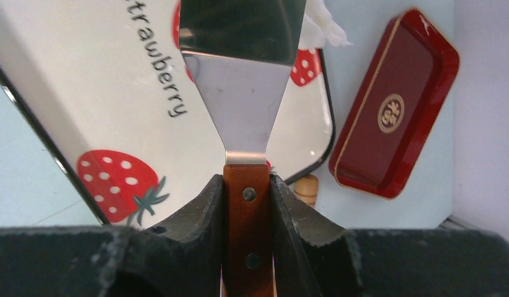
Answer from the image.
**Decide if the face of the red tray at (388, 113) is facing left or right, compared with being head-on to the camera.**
Right.

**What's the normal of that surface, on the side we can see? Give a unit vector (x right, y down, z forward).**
x=0.47, y=0.28, z=-0.84

